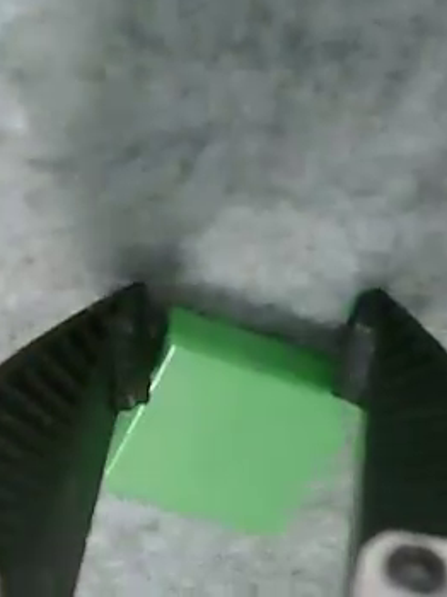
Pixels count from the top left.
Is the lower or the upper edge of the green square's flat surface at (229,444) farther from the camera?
The lower edge.
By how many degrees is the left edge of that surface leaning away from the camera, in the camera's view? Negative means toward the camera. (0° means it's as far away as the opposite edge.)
-3
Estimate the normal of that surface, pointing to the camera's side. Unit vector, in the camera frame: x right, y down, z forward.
x=0.03, y=0.68, z=-0.74
